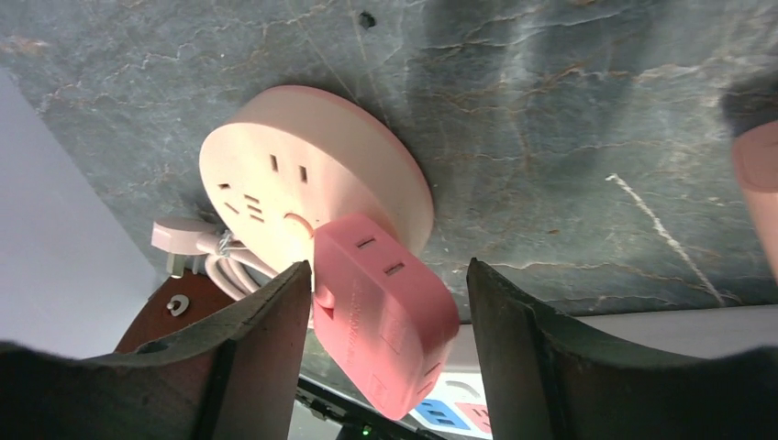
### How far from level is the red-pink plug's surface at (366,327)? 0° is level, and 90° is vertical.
24°

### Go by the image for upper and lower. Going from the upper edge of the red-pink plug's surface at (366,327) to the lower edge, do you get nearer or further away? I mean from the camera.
further away

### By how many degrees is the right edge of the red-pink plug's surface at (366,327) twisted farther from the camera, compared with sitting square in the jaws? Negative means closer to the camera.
-44

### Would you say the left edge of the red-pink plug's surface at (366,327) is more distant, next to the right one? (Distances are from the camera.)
yes

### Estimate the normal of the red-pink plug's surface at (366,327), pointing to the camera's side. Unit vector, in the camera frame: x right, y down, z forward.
[-0.71, 0.35, -0.62]

